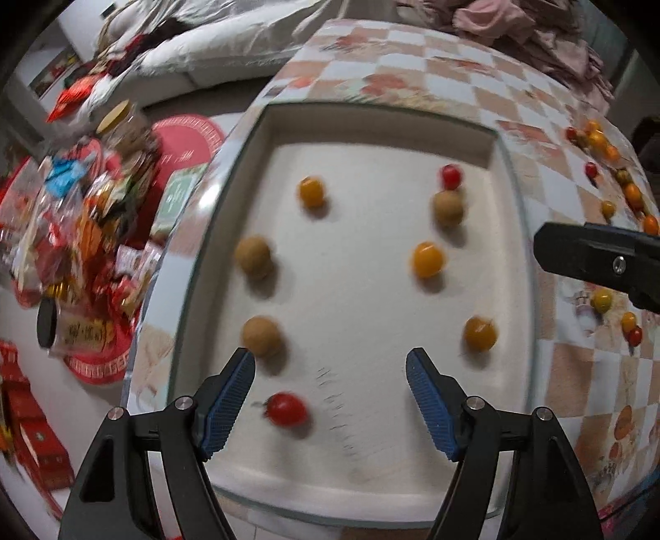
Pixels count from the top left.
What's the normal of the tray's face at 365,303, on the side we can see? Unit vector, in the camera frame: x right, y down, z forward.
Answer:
[-0.07, -0.34, -0.94]
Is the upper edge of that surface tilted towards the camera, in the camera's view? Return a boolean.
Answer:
False
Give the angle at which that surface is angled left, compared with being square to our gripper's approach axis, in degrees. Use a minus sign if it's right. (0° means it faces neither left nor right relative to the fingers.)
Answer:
6
